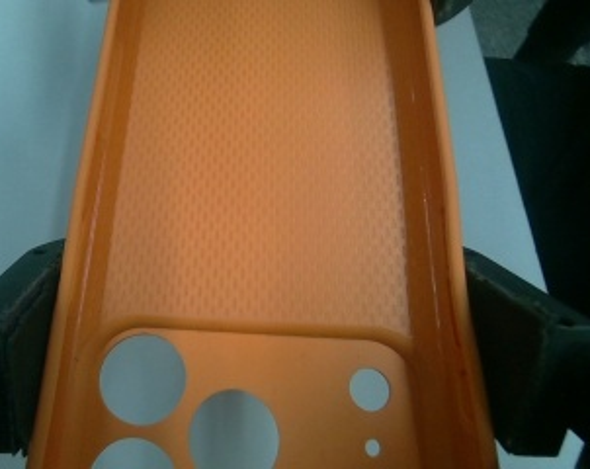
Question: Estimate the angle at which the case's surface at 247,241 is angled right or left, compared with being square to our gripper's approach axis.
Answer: left by 2°

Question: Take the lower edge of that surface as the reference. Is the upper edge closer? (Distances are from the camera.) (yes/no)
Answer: no

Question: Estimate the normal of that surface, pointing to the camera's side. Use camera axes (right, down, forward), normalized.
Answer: (0.16, -0.33, -0.93)

